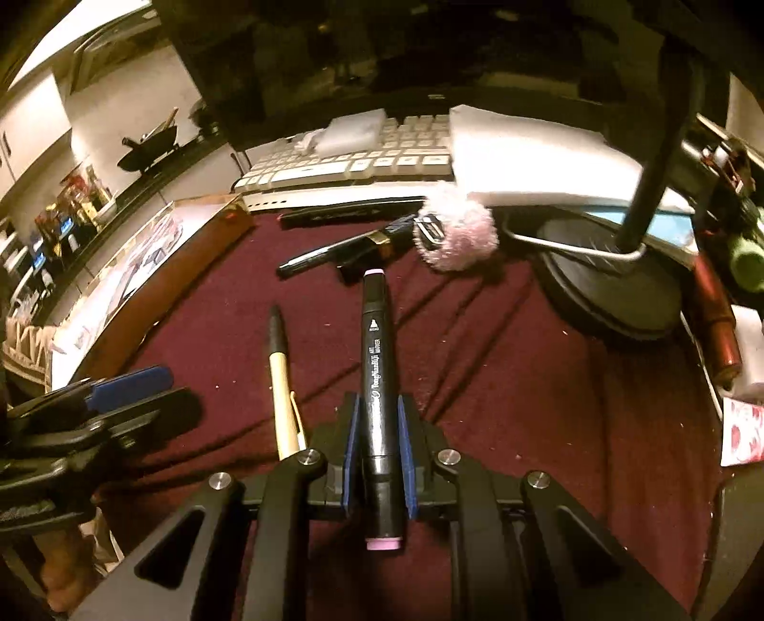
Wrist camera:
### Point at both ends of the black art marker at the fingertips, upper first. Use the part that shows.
<375, 268> and <387, 551>

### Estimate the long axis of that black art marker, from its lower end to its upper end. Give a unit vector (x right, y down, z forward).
[-0.04, -0.74, 0.67]

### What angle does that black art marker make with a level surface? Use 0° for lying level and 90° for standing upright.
1°

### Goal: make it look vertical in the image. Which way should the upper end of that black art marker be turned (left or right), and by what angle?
Turn it 2° right

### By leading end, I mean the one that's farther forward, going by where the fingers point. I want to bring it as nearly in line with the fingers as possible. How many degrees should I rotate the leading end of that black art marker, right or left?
Turn it 2° right

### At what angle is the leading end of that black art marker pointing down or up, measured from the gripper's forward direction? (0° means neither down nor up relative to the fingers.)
35° up

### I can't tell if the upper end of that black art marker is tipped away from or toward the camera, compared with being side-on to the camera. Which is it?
Away

